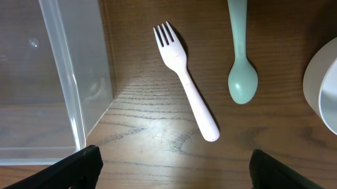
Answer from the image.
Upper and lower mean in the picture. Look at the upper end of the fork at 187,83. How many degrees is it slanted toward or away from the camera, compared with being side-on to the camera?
19 deg toward
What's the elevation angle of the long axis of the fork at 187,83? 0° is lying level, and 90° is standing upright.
2 deg
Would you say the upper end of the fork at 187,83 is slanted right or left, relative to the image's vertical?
left
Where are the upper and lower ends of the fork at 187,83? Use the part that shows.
159,24 and 214,140
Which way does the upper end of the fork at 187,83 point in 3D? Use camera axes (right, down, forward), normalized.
x=-0.44, y=-0.85, z=-0.30
